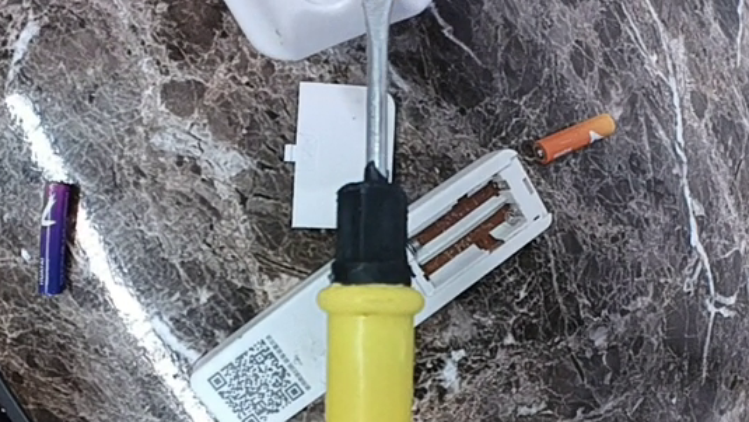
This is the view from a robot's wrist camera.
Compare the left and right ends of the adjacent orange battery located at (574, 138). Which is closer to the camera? Left
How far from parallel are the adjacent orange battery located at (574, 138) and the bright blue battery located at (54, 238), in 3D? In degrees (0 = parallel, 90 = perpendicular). 57°
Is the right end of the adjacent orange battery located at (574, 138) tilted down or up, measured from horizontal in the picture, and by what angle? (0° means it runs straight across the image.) Up by 23°
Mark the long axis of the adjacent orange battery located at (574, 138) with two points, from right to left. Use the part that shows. (614, 121) and (534, 155)
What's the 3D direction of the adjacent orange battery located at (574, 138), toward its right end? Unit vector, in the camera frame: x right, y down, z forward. [0.88, -0.43, 0.19]
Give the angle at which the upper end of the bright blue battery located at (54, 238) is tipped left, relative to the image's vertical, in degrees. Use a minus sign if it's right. -3
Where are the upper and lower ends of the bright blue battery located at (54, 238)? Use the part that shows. (58, 182) and (52, 295)
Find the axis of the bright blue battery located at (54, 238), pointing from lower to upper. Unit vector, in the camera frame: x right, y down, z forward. [0.13, -0.99, 0.04]
